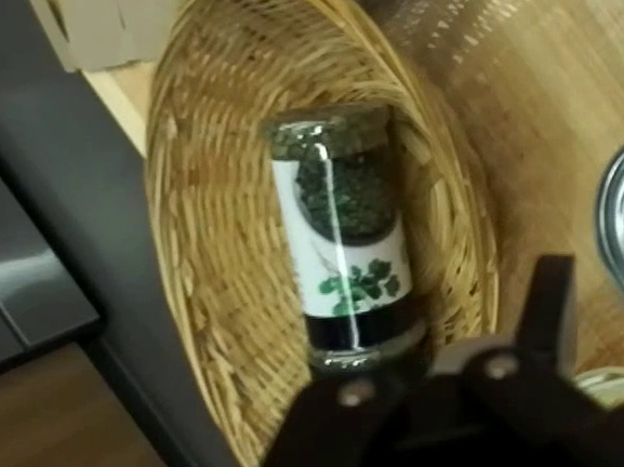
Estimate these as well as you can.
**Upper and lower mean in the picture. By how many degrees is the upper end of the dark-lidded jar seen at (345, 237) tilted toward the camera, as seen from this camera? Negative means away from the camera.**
15

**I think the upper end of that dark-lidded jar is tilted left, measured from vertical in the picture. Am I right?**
Yes

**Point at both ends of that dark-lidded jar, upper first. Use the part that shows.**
(324, 106) and (367, 368)

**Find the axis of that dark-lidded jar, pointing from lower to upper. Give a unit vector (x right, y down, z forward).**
x=-0.16, y=-0.96, z=-0.24

